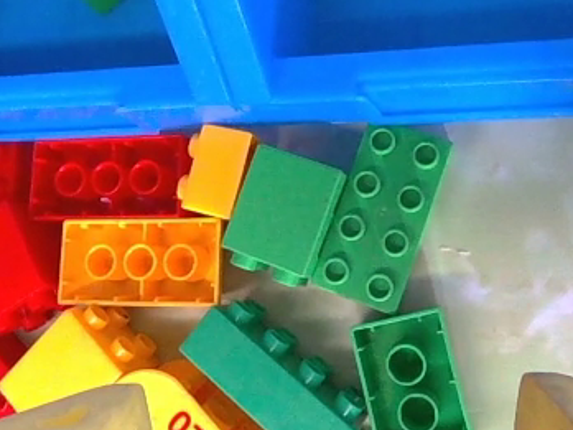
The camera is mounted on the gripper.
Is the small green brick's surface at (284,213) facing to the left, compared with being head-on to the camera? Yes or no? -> yes
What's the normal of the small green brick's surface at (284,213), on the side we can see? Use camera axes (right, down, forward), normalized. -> (-0.26, -0.09, -0.96)
